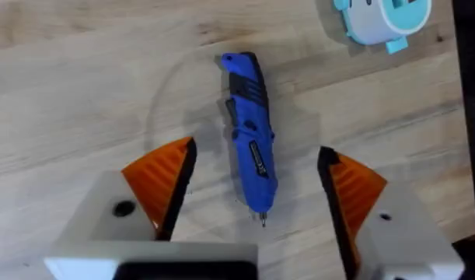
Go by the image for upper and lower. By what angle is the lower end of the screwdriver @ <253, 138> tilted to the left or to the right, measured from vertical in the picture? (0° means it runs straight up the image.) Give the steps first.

Ends: lower <264, 226>; upper <242, 50>
Result: to the right by 7 degrees

